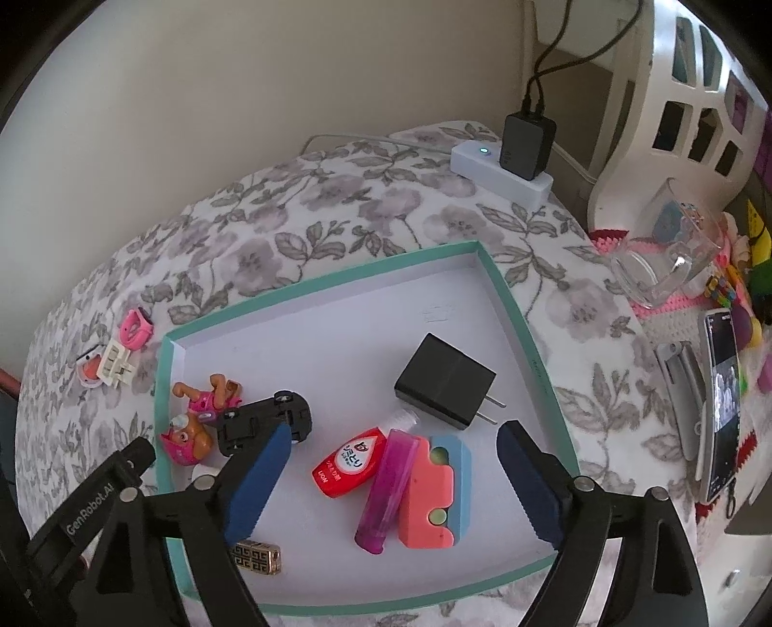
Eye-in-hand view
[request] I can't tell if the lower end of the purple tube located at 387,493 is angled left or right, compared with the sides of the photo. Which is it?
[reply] left
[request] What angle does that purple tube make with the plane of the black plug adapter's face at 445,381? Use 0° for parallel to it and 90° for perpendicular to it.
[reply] 10°
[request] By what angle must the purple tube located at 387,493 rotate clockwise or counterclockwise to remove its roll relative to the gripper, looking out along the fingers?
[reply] turn it counterclockwise by 20°
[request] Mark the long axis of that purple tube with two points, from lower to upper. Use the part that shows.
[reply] 364,551 and 408,433
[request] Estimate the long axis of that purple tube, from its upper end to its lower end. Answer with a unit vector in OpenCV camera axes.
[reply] (-0.32, 0.92, -0.24)
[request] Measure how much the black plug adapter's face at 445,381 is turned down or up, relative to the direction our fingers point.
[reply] up by 37°
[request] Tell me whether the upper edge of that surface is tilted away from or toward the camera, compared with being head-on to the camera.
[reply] away
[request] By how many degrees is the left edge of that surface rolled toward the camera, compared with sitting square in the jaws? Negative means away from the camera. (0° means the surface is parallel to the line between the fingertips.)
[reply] -3
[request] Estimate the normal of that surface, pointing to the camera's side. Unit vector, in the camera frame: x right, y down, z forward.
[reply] (-0.06, -0.45, -0.89)
